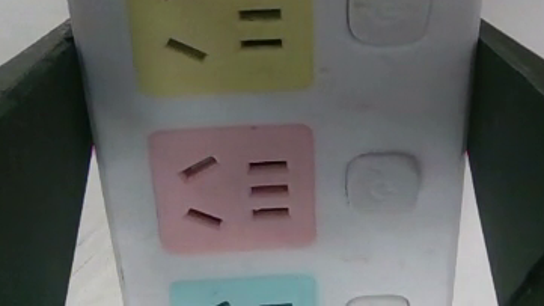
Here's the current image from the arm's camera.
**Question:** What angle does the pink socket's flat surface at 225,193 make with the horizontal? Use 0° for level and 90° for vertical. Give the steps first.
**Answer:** Normal (right, down, forward): (0.02, 0.60, -0.80)
Up: (0.04, 0.62, -0.78)
Result: 2°

